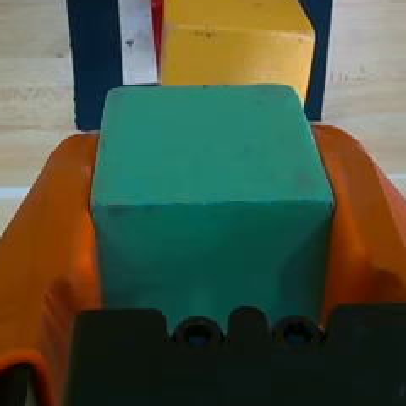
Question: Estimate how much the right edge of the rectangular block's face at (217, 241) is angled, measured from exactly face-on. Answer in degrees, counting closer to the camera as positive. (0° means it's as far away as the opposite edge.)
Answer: -5

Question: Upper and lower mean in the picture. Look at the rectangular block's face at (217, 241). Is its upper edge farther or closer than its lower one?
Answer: Closer

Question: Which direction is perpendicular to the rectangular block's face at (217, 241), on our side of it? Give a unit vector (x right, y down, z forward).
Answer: (0.05, 0.59, -0.80)

